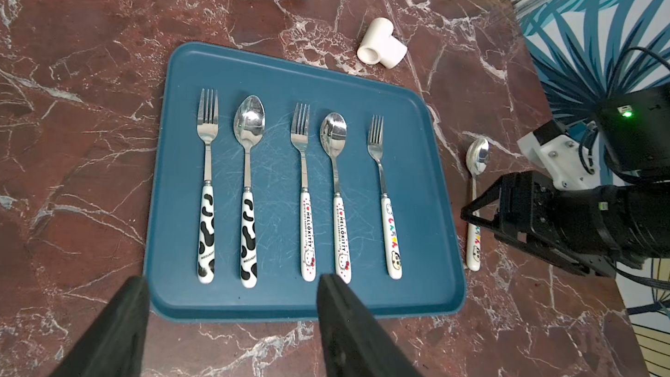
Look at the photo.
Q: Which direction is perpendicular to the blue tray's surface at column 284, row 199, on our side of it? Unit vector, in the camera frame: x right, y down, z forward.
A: [0.58, -0.18, -0.79]
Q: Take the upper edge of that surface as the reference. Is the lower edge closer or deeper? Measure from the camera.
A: Closer.
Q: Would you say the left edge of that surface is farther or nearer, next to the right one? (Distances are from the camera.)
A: Nearer.
